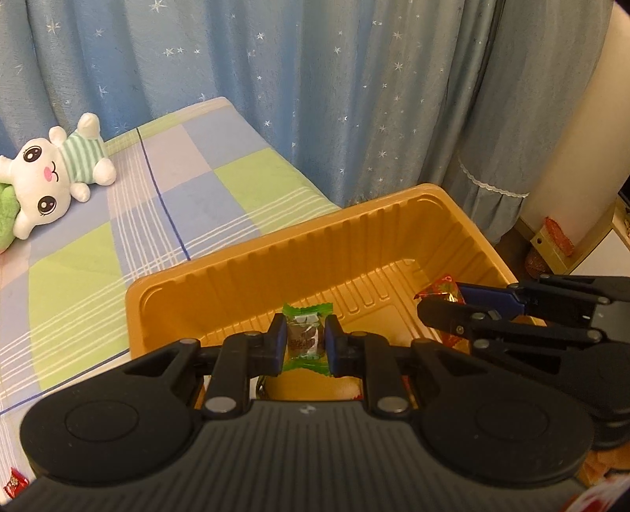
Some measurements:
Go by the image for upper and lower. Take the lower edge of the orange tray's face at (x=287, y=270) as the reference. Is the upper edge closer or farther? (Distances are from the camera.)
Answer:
closer
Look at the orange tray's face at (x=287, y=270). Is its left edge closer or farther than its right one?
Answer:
closer
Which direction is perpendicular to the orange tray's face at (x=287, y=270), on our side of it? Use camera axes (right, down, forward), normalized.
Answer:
[0.40, 0.56, -0.73]
